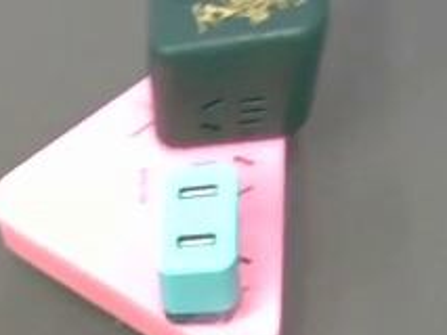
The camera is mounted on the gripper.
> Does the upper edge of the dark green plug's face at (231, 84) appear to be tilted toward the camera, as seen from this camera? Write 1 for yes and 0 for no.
1
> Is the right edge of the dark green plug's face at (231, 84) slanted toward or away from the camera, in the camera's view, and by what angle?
away by 3°
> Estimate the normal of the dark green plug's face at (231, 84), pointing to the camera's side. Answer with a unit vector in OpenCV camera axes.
(0.02, 0.82, -0.57)
